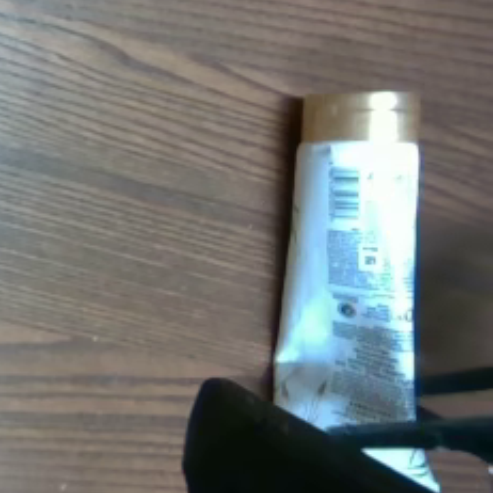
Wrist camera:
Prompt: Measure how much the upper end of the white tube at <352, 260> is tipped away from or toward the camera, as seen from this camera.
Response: 6 degrees toward the camera

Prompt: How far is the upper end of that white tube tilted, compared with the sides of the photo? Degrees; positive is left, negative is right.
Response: -5

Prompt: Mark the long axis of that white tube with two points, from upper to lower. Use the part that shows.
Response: <367, 92> and <336, 431>

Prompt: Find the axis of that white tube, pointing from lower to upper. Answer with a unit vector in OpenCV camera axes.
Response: x=0.10, y=-0.99, z=-0.09

